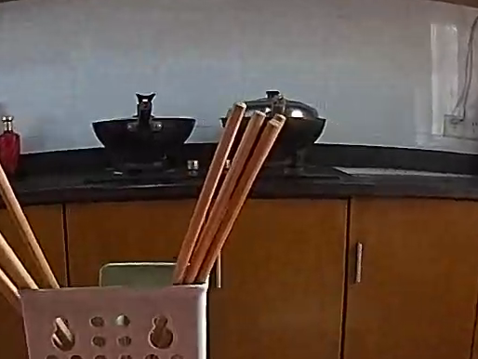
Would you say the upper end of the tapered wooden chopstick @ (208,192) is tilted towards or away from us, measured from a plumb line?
towards us
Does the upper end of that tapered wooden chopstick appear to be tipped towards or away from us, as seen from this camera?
towards us
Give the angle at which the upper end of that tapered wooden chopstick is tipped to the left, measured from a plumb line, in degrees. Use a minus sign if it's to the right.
-19
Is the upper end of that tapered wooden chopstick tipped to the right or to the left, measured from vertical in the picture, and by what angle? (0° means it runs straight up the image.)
to the right by 20°
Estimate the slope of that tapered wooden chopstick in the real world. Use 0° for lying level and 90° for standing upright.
62°
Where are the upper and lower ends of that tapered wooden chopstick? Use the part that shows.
(241,102) and (176,284)
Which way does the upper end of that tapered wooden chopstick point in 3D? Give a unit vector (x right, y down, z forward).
x=0.33, y=-0.85, z=-0.41
